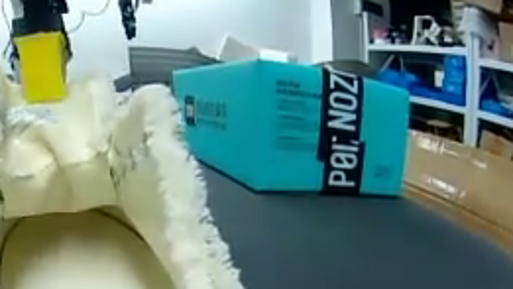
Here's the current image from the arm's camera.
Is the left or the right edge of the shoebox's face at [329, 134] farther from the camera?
The right edge.
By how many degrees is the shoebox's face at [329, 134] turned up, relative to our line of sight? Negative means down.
-10
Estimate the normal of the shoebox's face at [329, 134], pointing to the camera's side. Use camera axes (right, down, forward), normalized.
(0.44, 0.15, -0.89)
